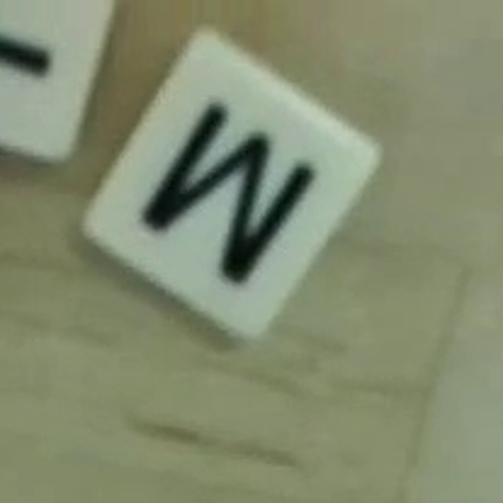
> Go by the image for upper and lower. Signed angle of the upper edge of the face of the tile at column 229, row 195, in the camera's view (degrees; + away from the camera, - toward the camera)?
-8
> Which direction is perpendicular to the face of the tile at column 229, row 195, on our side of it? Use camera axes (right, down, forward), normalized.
(0.01, 0.16, -0.99)
